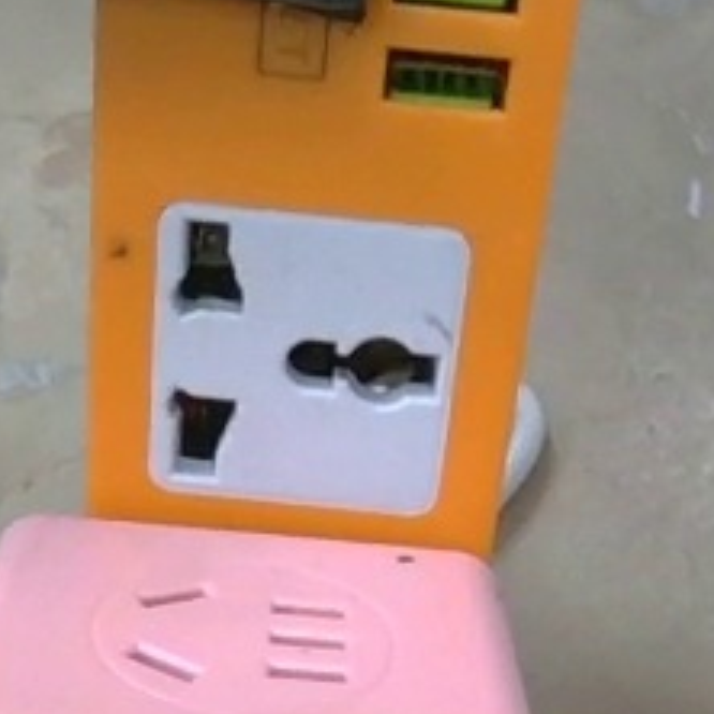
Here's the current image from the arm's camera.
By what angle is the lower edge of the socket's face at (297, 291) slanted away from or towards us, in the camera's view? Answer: Away by 12°.
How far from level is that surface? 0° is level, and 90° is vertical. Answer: 51°.
